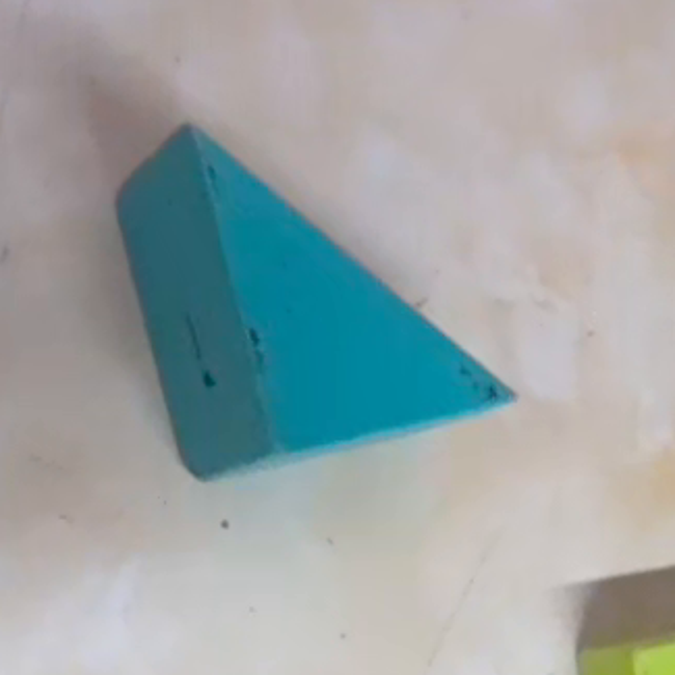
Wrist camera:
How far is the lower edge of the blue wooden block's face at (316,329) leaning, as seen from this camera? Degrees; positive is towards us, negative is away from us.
14
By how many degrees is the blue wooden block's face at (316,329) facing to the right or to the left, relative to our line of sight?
28° right.
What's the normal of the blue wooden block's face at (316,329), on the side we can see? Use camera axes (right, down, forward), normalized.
x=0.47, y=-0.21, z=-0.86
